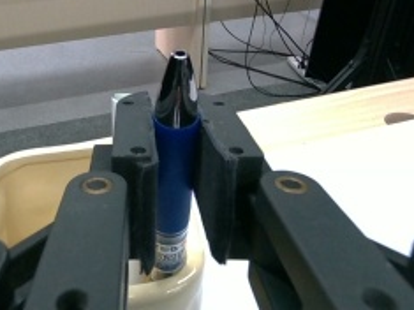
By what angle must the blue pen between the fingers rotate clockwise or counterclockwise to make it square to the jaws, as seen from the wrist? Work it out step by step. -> Ends: upper (182, 51); lower (169, 274)
Axis, lower to upper (right, down, forward): [0.08, -0.95, -0.32]
Fingers: [-0.16, -0.43, 0.89]
Result: turn it 2 degrees CCW
